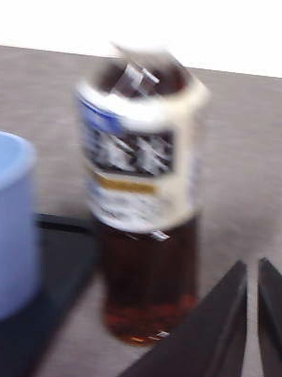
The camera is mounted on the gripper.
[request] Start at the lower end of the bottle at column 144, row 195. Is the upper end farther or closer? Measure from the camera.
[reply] Closer.
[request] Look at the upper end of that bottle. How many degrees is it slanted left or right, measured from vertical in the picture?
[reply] Left by 1°.
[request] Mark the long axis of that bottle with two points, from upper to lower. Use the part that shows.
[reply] column 140, row 50 and column 147, row 344
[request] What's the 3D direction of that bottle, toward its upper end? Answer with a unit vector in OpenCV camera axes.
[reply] [-0.03, -0.83, -0.56]
